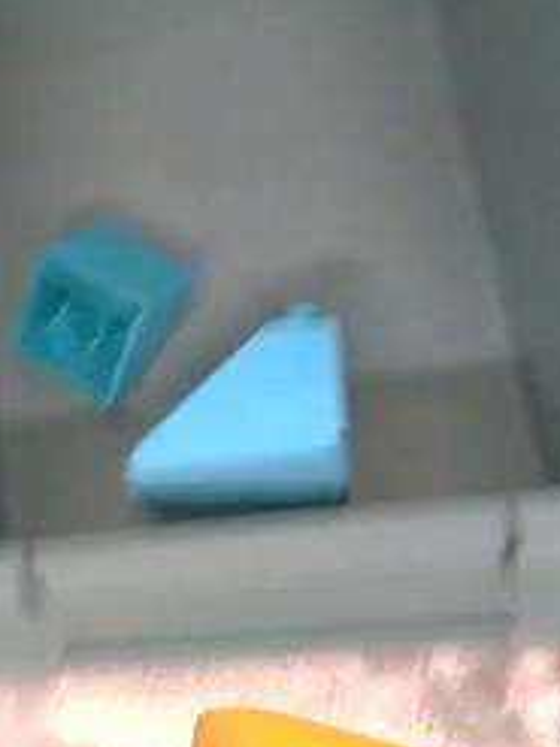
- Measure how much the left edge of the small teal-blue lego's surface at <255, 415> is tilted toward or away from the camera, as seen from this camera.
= 2° away
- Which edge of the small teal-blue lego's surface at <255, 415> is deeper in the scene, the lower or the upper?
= upper
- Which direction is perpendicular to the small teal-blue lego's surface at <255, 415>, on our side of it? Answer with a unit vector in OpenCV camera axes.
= x=-0.02, y=-0.27, z=-0.96
